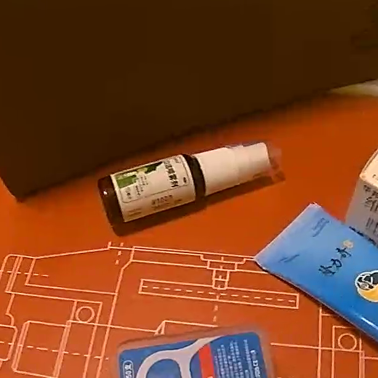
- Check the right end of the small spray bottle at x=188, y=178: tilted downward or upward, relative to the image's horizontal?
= up
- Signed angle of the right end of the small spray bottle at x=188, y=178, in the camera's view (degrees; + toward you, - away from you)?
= -17
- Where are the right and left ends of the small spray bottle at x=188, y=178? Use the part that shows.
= x=274, y=153 and x=102, y=205
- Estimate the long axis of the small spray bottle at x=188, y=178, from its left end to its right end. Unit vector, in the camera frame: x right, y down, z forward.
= [0.92, -0.28, 0.27]
